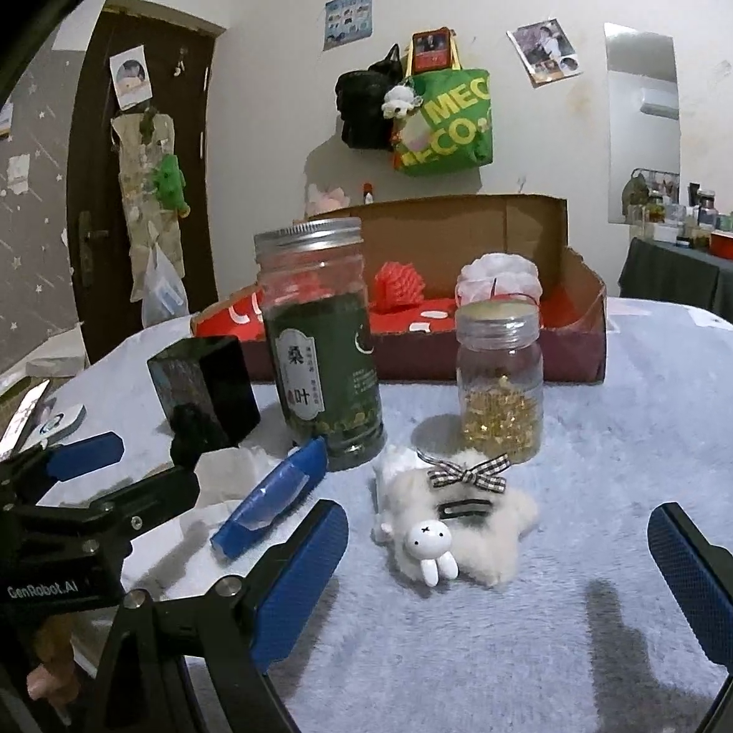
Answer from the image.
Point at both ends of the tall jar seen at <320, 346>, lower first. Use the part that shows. <351, 467> and <301, 223>
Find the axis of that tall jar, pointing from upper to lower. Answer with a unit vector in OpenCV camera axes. (0.18, 0.93, 0.31)
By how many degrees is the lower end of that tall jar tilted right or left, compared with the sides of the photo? Right by 12°.
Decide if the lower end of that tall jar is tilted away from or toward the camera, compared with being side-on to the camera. Away from the camera.
